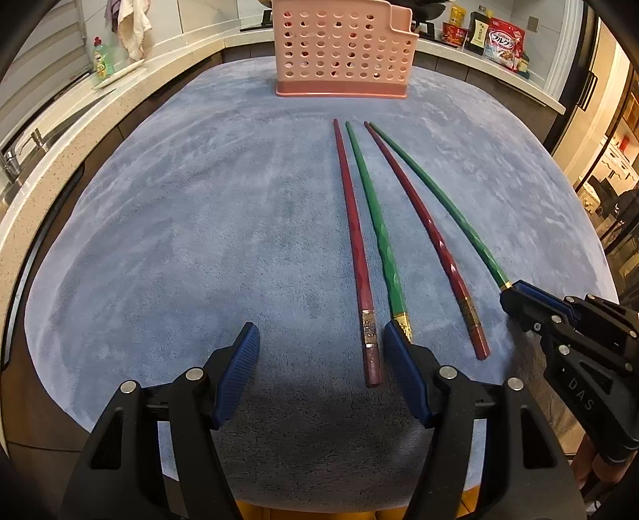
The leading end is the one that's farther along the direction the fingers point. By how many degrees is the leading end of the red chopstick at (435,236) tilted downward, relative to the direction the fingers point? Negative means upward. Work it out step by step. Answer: Ends: upper (365,122); lower (484,359)
Axis, lower to upper (right, down, forward): [-0.20, -0.85, 0.49]
Fingers: [-0.01, -0.26, 0.96]
Result: -45
